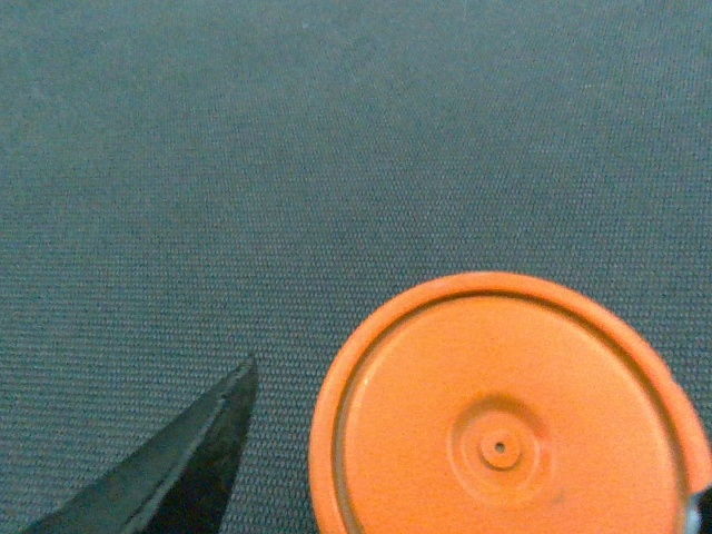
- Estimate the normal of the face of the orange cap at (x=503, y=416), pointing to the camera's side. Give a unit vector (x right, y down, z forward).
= (-0.10, -0.32, -0.94)
